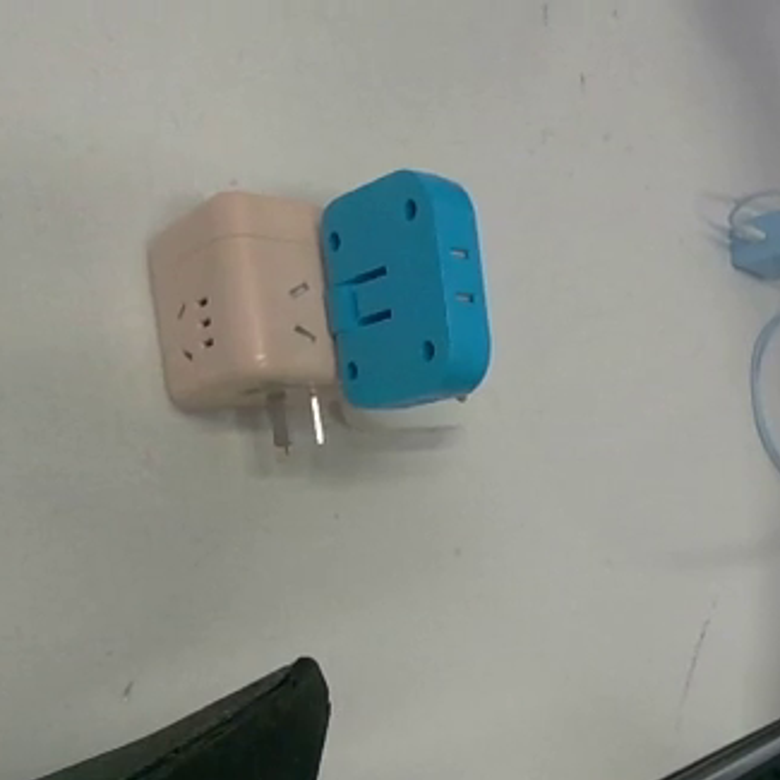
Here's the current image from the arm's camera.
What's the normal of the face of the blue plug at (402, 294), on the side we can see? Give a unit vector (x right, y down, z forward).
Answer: x=-0.77, y=0.01, z=-0.64
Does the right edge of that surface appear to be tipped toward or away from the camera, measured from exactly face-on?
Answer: Toward
